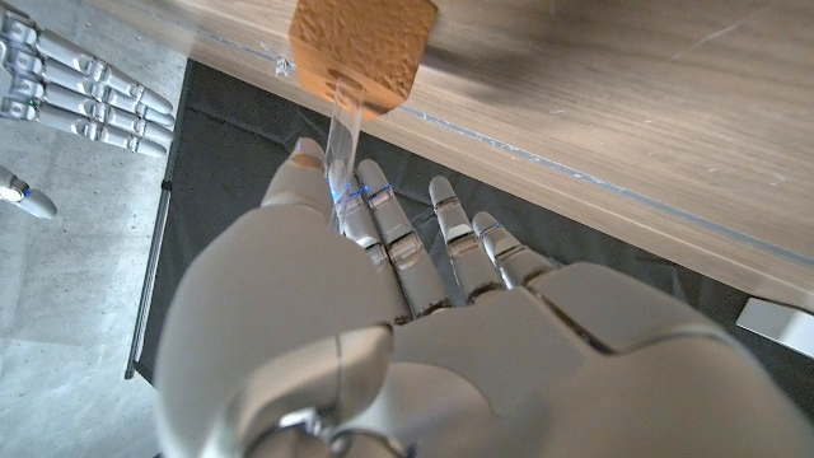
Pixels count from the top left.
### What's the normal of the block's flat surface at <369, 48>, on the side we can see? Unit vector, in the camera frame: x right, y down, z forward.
[0.28, 0.21, -0.94]

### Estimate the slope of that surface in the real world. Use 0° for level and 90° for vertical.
89°

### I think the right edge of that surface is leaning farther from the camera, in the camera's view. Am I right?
yes

